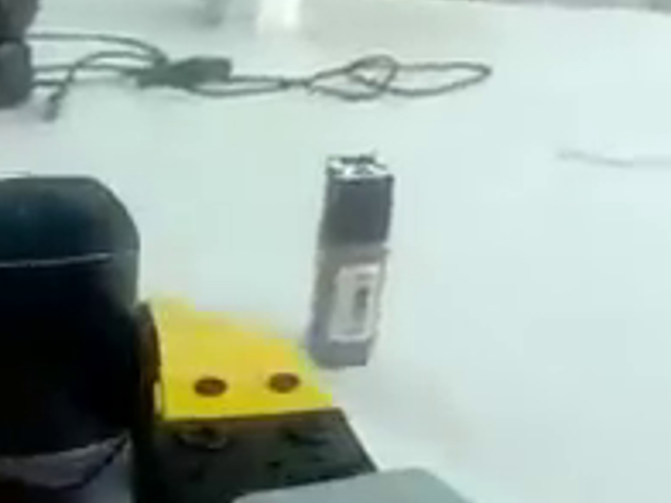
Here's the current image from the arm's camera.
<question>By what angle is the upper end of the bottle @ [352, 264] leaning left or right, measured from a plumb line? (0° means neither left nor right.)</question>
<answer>1 degree left</answer>
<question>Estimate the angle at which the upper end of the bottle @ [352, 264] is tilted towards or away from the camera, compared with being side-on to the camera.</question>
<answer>28 degrees towards</answer>
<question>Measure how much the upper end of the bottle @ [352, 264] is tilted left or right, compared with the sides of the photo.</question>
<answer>6 degrees right</answer>
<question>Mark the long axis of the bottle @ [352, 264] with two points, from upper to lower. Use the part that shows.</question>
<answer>[360, 159] and [339, 368]</answer>
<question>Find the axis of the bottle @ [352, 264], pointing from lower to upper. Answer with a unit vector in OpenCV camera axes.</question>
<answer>(0.05, -0.90, -0.44)</answer>
